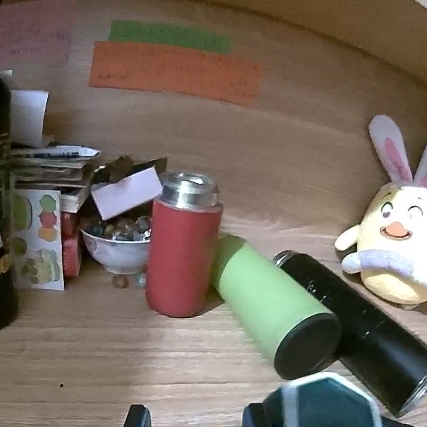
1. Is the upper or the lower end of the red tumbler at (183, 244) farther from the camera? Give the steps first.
Ends: upper (192, 172); lower (175, 317)
Axis, lower to upper (right, down, forward): x=0.15, y=-0.96, z=-0.24
Result: Lower.
